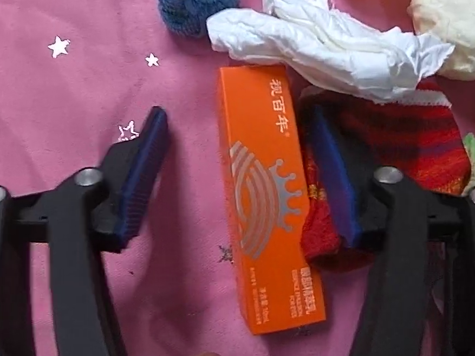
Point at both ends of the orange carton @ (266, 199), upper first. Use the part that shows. (250, 63) and (280, 332)
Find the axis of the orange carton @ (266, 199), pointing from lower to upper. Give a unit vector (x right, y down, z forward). (-0.09, -0.99, 0.10)
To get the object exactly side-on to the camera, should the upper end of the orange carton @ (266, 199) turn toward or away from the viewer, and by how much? Turn it 2° toward the viewer.
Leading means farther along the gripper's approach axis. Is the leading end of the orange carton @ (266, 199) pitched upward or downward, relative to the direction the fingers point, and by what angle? 43° up.
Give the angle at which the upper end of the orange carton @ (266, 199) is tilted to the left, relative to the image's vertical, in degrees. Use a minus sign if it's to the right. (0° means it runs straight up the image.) 6
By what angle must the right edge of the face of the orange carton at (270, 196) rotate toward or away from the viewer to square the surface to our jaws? Turn it 2° toward the viewer.
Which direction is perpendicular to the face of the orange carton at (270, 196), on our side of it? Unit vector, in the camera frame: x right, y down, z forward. (0.04, -0.11, -0.99)
